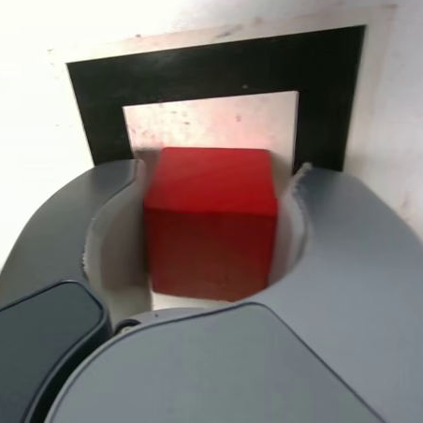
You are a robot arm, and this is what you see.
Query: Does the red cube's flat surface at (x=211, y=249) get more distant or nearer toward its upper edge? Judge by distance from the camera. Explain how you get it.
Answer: Normal (right, down, forward): [-0.08, 0.56, -0.82]
Result: Nearer
